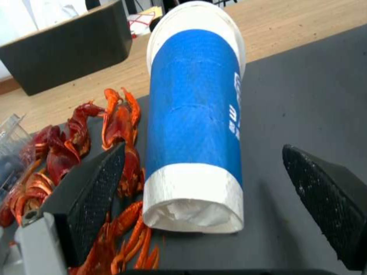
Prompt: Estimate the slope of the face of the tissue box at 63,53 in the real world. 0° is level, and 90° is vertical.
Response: 87°

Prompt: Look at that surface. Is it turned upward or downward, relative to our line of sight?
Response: down

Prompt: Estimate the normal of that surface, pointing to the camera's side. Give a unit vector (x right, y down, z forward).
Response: [0.12, 0.66, -0.74]

